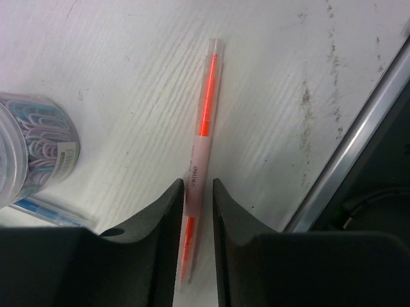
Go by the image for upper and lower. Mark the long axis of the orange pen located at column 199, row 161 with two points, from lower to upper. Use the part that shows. column 181, row 288 and column 216, row 39
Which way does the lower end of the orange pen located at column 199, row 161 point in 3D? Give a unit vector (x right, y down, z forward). (-0.14, 0.98, 0.12)
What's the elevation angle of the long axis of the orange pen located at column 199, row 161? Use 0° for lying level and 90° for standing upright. 1 deg
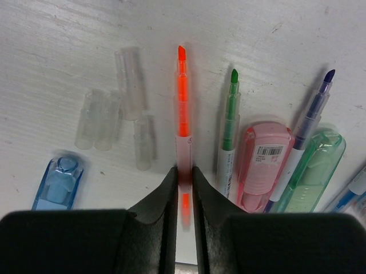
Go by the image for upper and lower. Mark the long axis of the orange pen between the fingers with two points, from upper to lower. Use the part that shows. column 181, row 45 and column 186, row 225
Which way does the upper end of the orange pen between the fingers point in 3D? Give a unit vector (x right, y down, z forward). (-0.02, -0.82, -0.57)
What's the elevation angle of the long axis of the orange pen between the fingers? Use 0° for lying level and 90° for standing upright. 2 deg
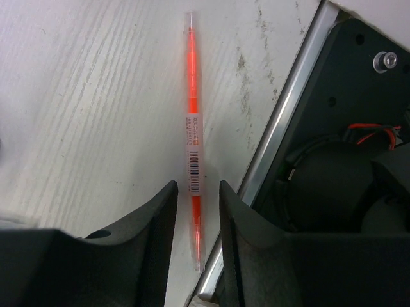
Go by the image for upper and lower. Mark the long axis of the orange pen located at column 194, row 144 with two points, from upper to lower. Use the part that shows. column 190, row 11 and column 198, row 271
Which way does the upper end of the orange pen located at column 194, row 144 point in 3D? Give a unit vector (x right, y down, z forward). (-0.02, -0.99, -0.17)
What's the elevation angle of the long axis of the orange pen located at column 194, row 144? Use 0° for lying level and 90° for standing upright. 1 deg
